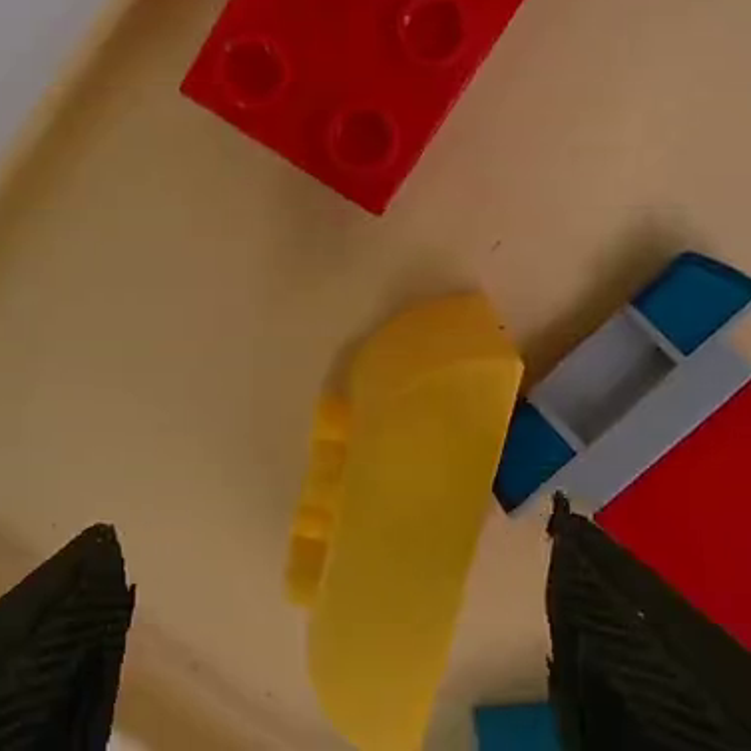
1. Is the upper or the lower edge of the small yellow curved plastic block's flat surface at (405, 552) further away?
Lower.
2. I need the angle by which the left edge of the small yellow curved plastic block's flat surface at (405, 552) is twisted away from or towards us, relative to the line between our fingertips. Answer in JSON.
{"direction": "away", "degrees": 5}
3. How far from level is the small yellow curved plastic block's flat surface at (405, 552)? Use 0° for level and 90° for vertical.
2°.
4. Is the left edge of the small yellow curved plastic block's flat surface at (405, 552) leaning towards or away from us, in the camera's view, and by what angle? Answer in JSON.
{"direction": "away", "degrees": 1}
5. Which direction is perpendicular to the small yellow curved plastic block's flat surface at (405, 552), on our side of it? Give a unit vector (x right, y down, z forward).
[-0.04, 0.34, -0.94]
